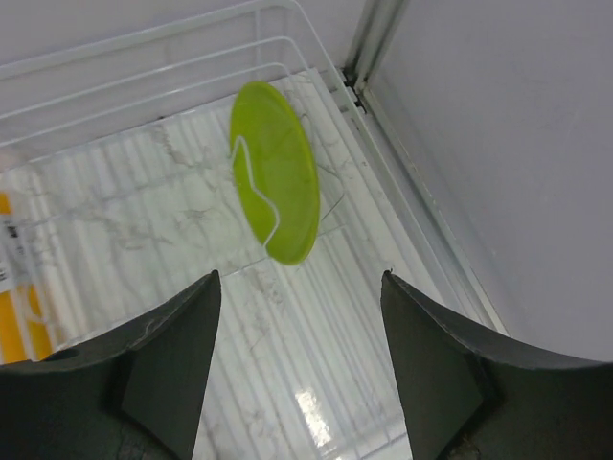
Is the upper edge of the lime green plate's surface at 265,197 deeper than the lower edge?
No
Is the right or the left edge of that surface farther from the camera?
The left edge
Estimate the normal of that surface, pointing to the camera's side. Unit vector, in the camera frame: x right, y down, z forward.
x=-0.85, y=0.22, z=-0.48
